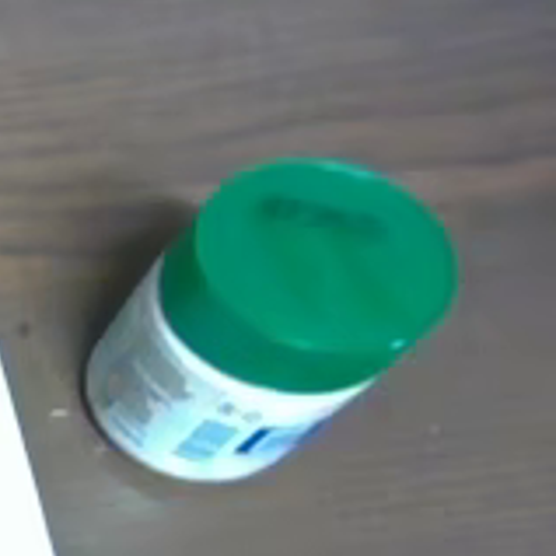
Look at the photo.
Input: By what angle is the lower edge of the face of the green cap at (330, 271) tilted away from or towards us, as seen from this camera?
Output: 35 degrees towards
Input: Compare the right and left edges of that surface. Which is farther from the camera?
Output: Right
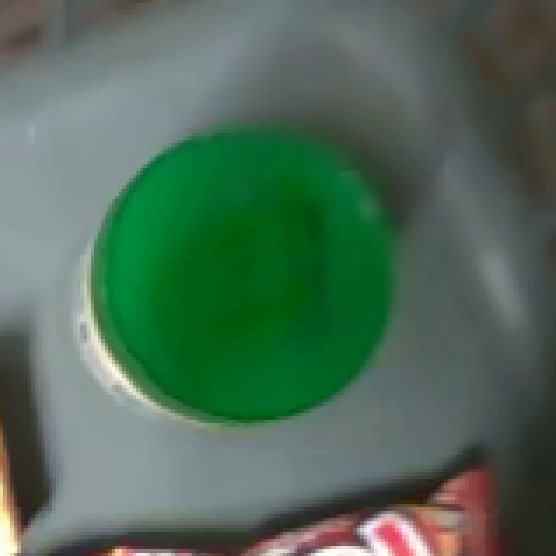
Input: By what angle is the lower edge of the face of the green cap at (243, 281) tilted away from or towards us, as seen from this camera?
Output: 4 degrees towards
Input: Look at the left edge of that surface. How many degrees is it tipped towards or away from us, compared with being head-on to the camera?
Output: 13 degrees towards
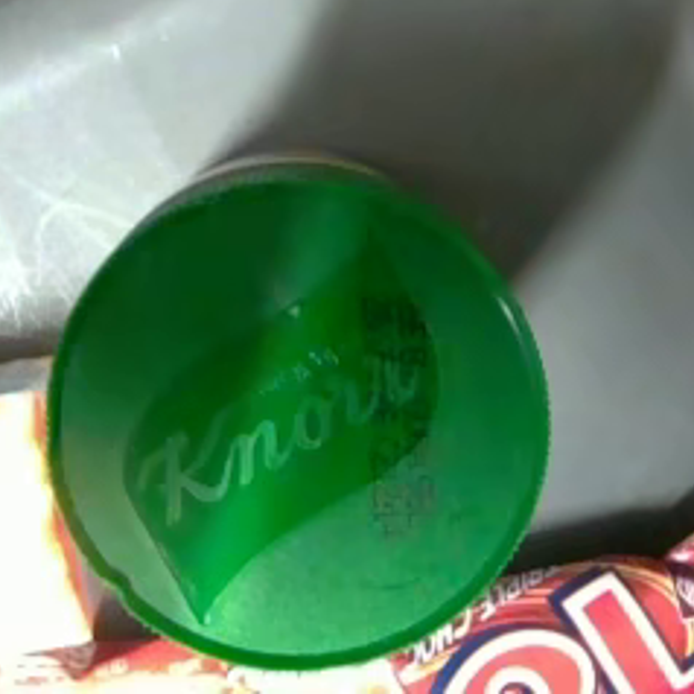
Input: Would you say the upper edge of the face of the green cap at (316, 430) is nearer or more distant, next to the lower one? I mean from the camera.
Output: Nearer
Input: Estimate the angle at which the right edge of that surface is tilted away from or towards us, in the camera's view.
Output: 1 degree away
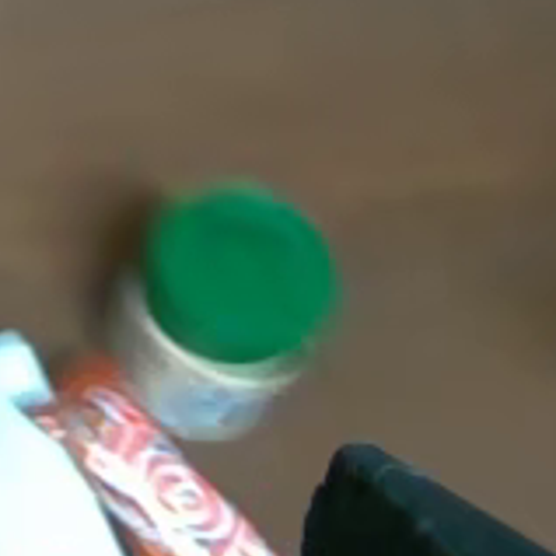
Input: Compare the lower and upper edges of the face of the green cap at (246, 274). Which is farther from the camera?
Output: Upper
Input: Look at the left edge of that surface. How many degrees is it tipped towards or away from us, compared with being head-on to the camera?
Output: 19 degrees towards
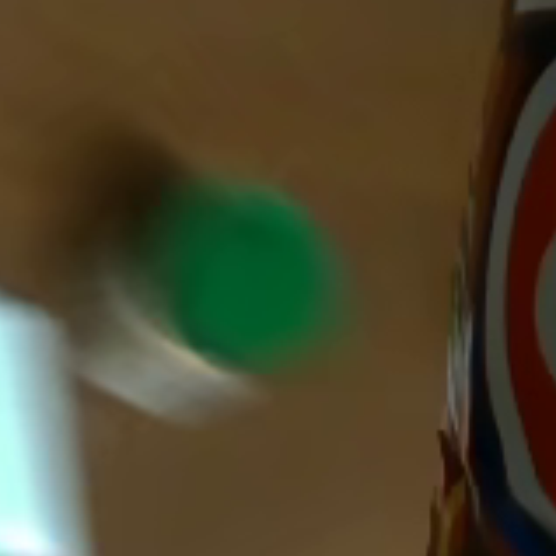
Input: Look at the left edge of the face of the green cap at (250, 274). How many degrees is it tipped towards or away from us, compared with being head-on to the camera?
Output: 32 degrees towards
